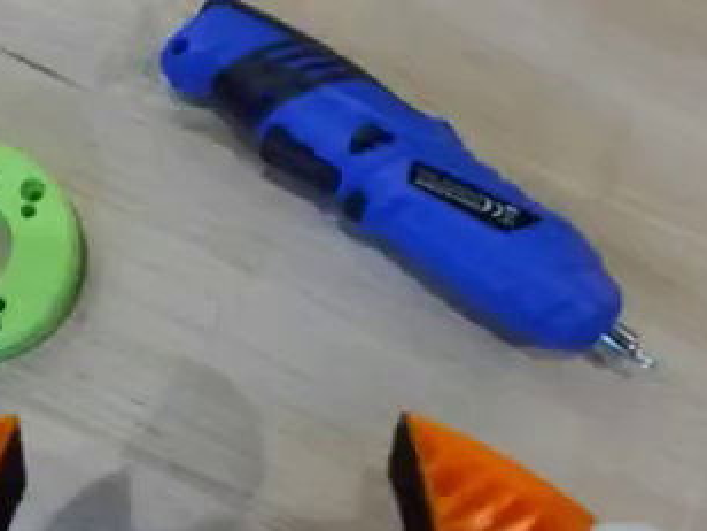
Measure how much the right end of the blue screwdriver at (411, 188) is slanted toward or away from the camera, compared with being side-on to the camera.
6° toward
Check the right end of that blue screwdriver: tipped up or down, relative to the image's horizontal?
down
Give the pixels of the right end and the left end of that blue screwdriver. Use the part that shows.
(648, 368) and (183, 15)
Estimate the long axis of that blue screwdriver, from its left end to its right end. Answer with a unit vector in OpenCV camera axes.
[0.78, 0.62, -0.09]
